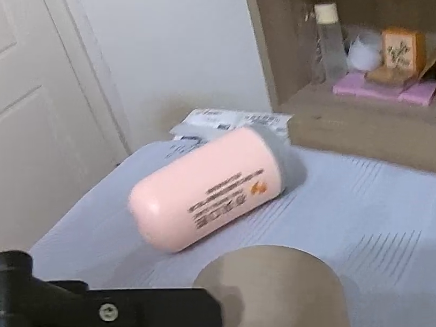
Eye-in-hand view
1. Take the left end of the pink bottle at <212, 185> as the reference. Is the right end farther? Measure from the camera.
Yes
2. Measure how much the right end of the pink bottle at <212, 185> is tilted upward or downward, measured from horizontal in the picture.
30 deg up
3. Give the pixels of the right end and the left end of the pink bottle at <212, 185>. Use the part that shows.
<289, 144> and <138, 231>
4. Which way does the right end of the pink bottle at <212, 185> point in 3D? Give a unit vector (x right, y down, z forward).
[0.85, -0.48, 0.22]
